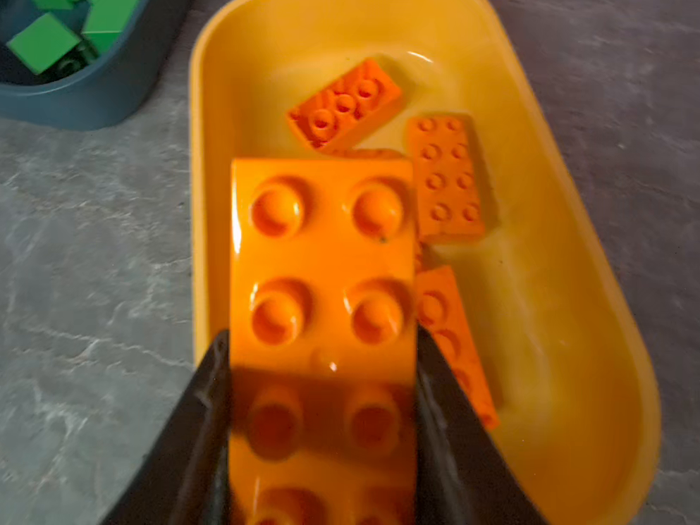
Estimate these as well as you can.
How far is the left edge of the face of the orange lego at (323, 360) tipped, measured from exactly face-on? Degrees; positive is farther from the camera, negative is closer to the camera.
-3
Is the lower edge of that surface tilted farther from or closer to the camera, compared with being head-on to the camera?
Farther
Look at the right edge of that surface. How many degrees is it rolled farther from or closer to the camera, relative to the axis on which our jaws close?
1 degree farther
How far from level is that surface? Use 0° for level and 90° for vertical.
27 degrees
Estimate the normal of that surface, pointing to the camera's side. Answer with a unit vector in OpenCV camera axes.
(0.10, 0.22, -0.97)
